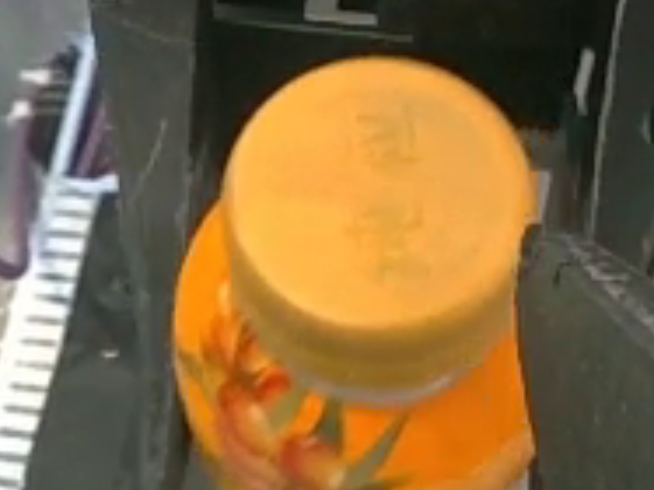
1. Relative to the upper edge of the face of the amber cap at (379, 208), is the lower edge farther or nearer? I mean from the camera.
Nearer.
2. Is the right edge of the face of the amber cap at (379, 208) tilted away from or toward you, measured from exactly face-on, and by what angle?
3 deg away.
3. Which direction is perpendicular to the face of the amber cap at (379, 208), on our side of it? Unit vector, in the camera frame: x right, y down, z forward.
[0.02, -0.32, -0.95]
